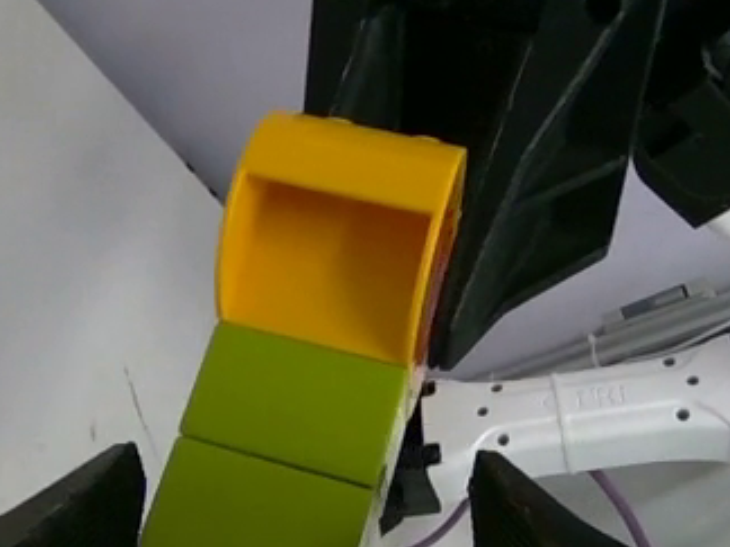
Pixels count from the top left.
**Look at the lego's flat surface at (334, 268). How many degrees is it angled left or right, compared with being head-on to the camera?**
13° left

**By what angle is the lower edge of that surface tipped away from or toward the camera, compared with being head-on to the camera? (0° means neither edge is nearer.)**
2° away

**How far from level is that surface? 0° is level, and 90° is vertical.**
78°

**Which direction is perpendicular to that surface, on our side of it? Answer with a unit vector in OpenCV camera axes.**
x=-0.20, y=0.04, z=-0.98

